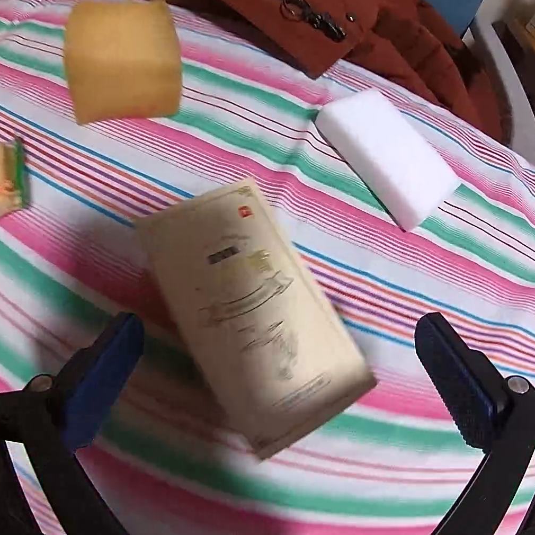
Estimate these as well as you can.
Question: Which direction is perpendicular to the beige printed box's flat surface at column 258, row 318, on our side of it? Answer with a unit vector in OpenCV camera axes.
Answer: [0.17, -0.29, -0.94]

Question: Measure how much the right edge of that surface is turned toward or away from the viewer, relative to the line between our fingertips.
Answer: away by 11 deg

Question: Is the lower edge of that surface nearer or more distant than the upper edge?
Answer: nearer

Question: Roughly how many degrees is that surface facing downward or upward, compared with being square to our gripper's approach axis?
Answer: up by 41 deg

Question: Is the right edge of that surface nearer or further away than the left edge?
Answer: further away

